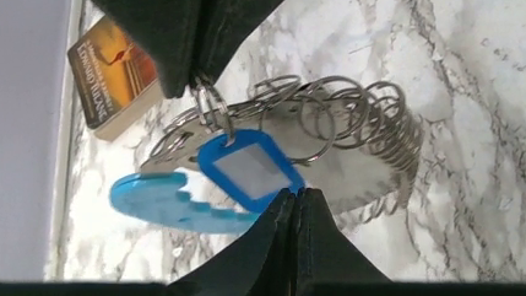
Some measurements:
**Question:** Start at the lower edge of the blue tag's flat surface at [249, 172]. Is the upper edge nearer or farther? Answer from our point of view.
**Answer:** Nearer.

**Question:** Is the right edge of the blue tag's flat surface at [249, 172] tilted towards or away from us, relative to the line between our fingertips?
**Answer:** Away.

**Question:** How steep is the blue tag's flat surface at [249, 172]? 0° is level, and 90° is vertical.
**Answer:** 71 deg.

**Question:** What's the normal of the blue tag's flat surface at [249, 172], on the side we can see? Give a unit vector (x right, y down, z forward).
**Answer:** x=0.28, y=0.65, z=-0.71

